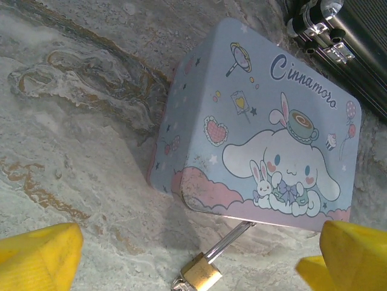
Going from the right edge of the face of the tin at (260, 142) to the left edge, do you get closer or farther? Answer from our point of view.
closer

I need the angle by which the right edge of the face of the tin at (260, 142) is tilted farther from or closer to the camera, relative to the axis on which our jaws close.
29 degrees farther from the camera

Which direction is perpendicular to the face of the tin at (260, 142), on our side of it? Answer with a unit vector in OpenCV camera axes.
(0.46, -0.04, -0.89)

